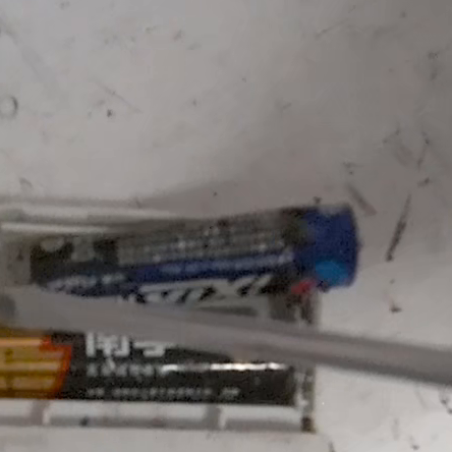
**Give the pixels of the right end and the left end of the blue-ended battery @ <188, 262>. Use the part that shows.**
<357, 253> and <27, 271>

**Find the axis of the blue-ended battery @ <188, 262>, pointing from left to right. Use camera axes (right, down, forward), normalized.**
[1.00, -0.03, 0.06]

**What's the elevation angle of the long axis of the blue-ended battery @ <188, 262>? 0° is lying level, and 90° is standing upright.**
15°.

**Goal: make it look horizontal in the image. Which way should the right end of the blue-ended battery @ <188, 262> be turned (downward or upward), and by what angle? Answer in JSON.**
{"turn": "down", "degrees": 3}

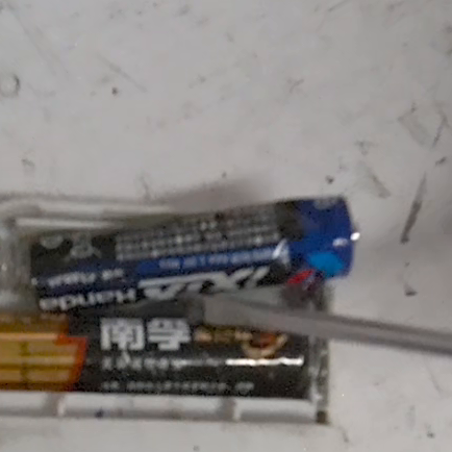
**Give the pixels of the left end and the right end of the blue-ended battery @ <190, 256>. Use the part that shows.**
<31, 281> and <357, 230>

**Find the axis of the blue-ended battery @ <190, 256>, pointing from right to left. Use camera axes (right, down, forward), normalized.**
[-0.98, 0.12, -0.15]

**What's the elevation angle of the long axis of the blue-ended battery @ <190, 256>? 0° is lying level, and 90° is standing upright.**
10°.

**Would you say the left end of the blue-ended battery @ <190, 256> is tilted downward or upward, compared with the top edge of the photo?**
Down.

